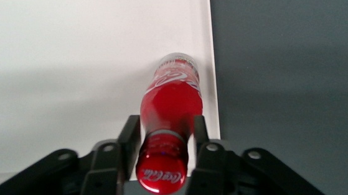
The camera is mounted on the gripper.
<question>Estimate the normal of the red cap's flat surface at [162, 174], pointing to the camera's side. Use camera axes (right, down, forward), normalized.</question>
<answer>x=-0.03, y=0.28, z=-0.96</answer>
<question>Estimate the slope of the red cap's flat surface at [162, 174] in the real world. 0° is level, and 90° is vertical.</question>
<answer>5°</answer>
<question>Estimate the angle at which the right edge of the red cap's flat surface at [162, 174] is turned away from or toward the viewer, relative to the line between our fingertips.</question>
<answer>Toward the viewer by 1°</answer>
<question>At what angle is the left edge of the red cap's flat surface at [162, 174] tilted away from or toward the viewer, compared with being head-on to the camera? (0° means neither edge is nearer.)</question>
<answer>Away from the viewer by 5°</answer>
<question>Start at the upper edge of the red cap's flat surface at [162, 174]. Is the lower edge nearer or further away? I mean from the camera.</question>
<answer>Further away</answer>
